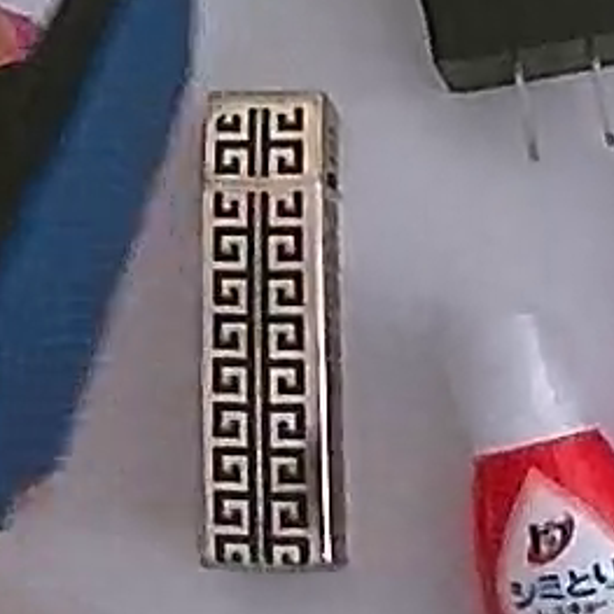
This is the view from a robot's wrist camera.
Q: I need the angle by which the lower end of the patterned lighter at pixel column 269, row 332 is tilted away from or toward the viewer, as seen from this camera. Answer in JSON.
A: {"direction": "toward", "degrees": 5}
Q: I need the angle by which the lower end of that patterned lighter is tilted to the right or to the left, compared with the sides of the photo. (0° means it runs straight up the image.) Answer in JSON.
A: {"direction": "right", "degrees": 2}
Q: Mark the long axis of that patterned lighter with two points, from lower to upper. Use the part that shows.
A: column 278, row 570 and column 265, row 91
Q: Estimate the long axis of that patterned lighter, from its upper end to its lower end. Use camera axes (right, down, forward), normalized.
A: x=0.02, y=0.99, z=-0.11
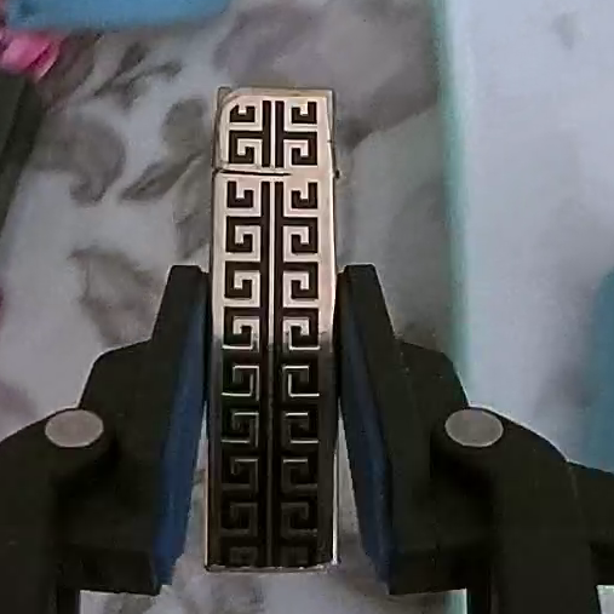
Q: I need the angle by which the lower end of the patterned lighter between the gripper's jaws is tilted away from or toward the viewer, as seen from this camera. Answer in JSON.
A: {"direction": "toward", "degrees": 3}
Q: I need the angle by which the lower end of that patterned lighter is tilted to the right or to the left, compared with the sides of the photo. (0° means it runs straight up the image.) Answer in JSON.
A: {"direction": "none", "degrees": 0}
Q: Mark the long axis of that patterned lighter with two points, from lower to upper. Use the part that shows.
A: column 270, row 569 and column 267, row 90
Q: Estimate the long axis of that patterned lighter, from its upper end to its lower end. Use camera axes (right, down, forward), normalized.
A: x=0.02, y=1.00, z=-0.09
